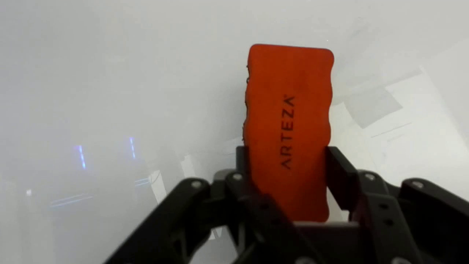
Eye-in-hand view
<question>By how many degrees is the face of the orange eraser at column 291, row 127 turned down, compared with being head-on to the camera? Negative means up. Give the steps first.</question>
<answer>Normal (right, down, forward): x=0.04, y=-0.13, z=-0.99
Result: -8</answer>
